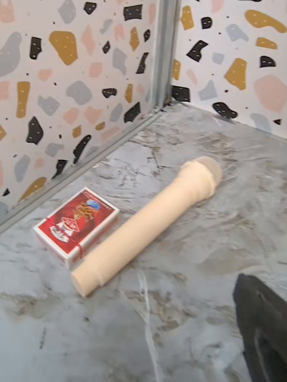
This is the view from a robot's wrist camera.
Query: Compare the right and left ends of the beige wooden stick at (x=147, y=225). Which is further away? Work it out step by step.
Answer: Ends: left (x=76, y=289); right (x=216, y=162)
Axis, right to left (right, down, forward): (-0.68, 0.52, -0.52)
Result: The right end.
